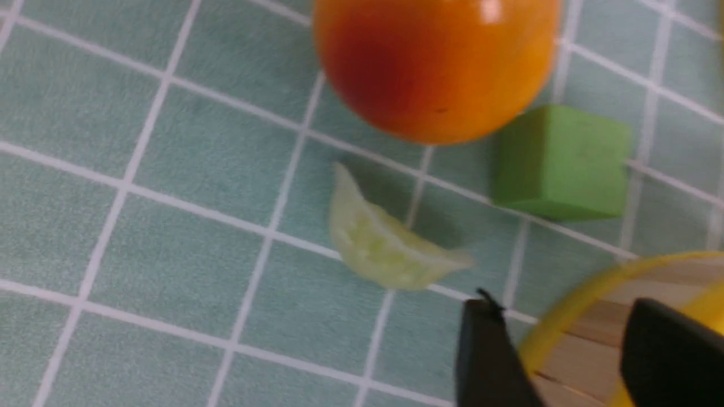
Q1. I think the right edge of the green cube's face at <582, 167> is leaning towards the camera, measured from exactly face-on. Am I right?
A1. no

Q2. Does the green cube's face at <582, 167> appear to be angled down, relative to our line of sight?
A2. no

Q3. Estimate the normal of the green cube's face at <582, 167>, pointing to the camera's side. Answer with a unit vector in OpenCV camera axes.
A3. [0.30, -0.17, -0.94]

